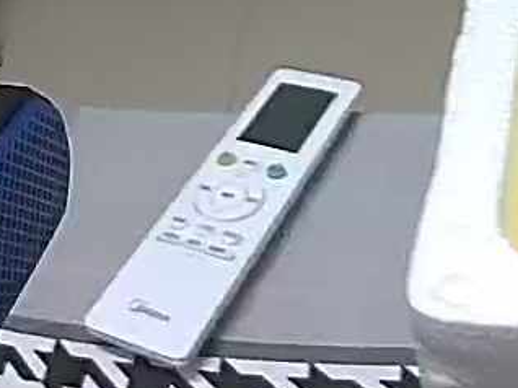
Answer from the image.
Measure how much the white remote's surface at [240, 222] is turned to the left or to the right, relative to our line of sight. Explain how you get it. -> Normal (right, down, forward): x=-0.12, y=-0.72, z=-0.68
Result: 11° to the left
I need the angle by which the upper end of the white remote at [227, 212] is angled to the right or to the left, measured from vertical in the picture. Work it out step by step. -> Ends: upper [333, 67]; lower [121, 354]
Result: 36° to the right
